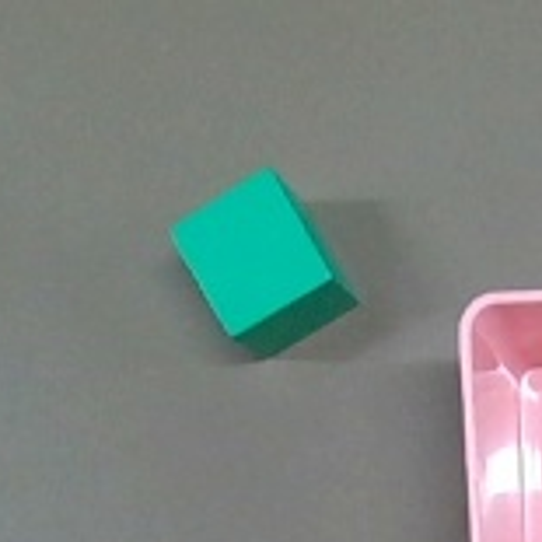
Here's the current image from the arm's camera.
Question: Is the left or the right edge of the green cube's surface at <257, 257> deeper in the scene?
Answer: left

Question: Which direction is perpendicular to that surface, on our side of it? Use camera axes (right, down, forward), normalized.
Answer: (-0.28, -0.09, -0.96)

